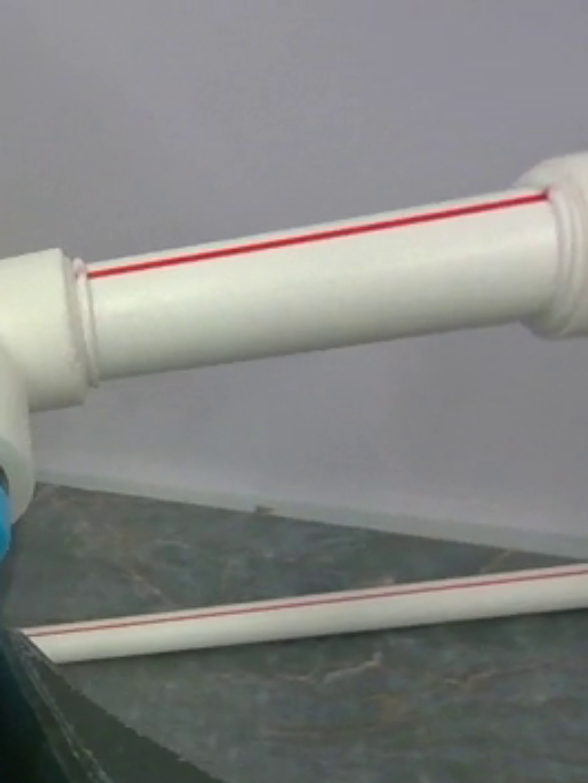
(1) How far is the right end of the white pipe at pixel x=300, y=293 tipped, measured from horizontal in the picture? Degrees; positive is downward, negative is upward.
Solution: -10
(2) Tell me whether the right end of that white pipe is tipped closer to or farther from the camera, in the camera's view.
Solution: Farther
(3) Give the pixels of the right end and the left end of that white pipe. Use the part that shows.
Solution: x=558, y=248 and x=94, y=328
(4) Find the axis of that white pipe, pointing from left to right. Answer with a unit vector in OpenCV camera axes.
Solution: x=0.98, y=-0.12, z=0.16
